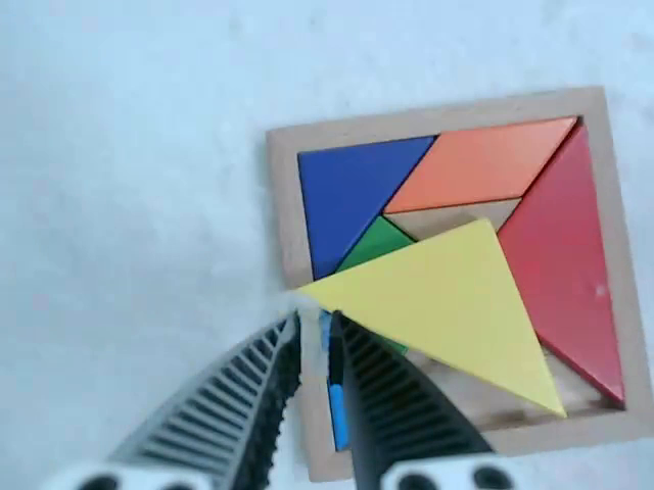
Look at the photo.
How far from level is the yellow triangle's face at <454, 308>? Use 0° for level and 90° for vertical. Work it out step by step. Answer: Normal (right, down, forward): (0.03, 0.00, -1.00)
Up: (0.03, 0.03, -1.00)
Result: 2 deg.
